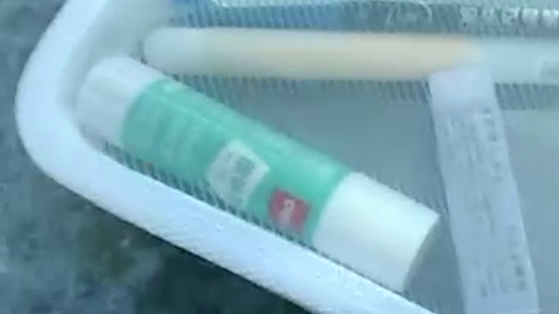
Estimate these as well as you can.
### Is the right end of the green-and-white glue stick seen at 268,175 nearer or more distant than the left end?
nearer

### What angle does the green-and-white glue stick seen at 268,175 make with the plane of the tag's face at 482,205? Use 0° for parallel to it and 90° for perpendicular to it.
8 deg

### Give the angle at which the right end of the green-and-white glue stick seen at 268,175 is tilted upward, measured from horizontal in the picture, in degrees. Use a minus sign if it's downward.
-27

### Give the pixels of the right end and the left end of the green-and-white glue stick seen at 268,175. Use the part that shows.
422,254 and 84,82

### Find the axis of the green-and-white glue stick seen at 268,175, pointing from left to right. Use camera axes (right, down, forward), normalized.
[0.86, 0.45, -0.24]

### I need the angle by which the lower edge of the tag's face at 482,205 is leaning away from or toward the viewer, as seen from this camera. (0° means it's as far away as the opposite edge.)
toward by 18 deg

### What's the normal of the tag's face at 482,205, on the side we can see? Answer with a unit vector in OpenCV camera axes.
[-0.21, -0.37, -0.90]

